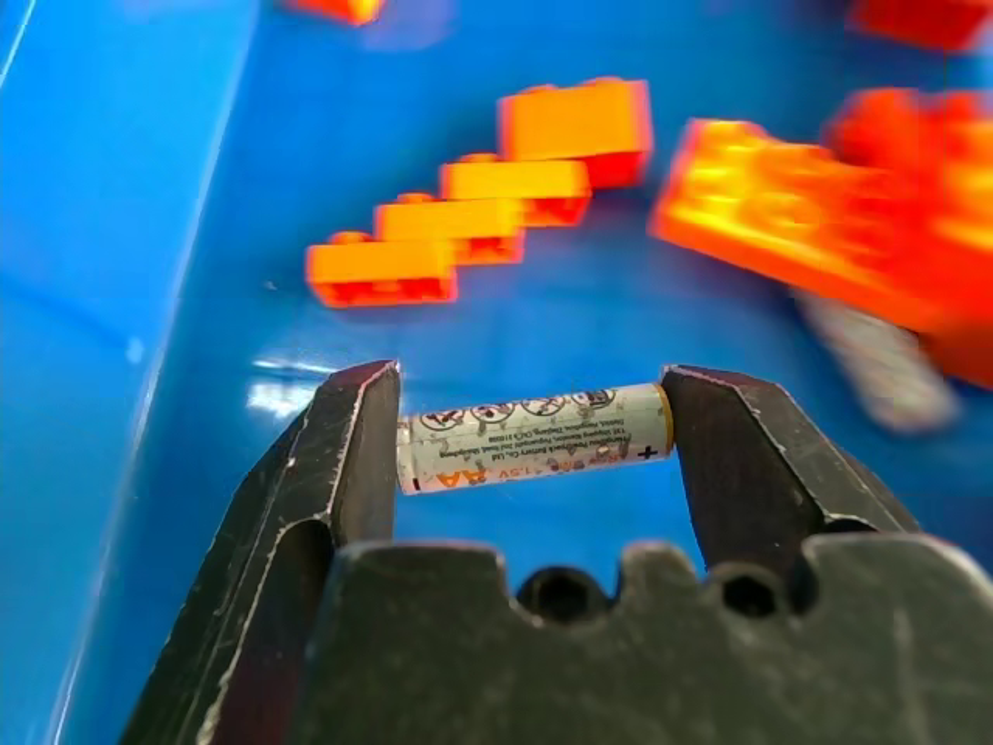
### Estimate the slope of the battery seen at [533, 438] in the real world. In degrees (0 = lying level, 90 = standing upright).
4°.

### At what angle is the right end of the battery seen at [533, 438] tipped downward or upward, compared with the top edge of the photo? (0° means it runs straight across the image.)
Upward by 8°.

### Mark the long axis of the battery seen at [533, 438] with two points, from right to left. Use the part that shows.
[672, 420] and [396, 456]

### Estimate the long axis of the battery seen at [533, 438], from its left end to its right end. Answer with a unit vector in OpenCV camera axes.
x=0.99, y=-0.13, z=-0.01

